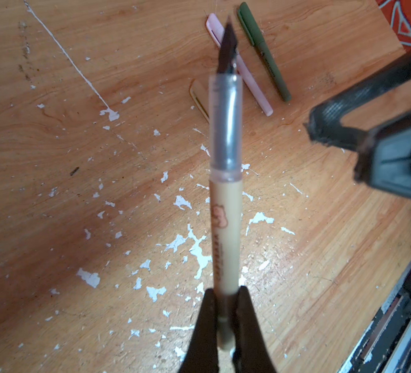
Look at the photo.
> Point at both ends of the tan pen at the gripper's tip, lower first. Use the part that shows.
x=227, y=350 and x=225, y=21
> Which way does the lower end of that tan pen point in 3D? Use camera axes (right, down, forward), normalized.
x=0.04, y=0.94, z=0.33
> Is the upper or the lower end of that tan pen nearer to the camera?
upper
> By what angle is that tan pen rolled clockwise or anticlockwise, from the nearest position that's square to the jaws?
1° anticlockwise
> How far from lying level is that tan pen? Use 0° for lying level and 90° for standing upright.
29°
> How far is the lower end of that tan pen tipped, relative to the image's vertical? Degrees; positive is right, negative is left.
0
